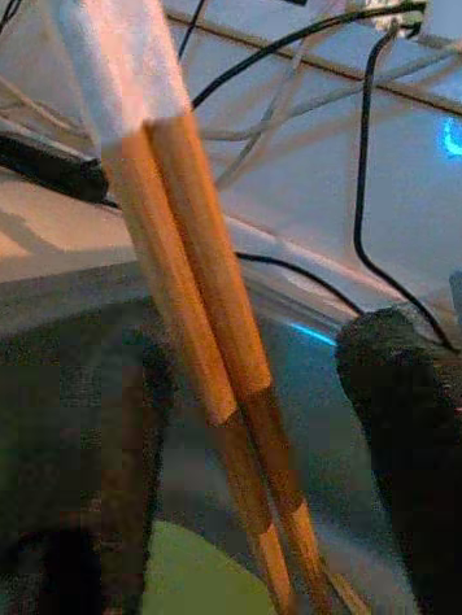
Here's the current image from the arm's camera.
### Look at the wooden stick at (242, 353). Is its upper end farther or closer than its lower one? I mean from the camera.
closer

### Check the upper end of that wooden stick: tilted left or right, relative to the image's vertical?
left

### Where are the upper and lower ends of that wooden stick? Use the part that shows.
(167, 118) and (326, 613)

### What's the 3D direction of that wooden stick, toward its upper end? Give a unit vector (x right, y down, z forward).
[-0.26, -0.82, -0.51]

